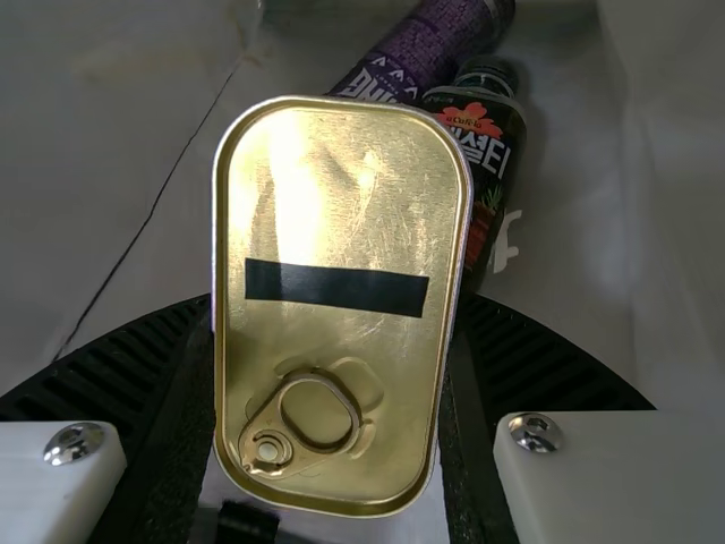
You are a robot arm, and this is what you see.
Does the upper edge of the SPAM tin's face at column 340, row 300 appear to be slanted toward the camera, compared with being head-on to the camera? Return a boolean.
True
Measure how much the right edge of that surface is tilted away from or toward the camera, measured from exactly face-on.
Toward the camera by 7 degrees.
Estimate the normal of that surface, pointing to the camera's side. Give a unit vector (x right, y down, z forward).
x=-0.07, y=0.15, z=-0.99
